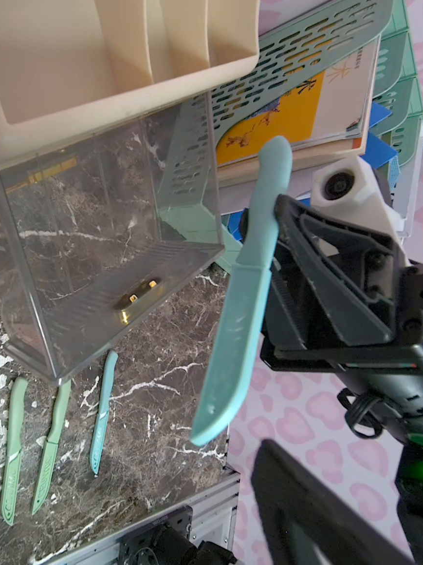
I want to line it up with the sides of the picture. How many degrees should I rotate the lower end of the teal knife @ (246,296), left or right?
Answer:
turn it 12° right
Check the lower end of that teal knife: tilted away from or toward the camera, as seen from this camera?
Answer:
toward the camera
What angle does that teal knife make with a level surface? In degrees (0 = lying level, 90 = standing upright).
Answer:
6°
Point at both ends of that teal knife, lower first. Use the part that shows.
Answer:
(211,452) and (281,136)
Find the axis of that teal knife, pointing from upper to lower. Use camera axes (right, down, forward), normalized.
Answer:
x=-0.23, y=0.85, z=-0.46
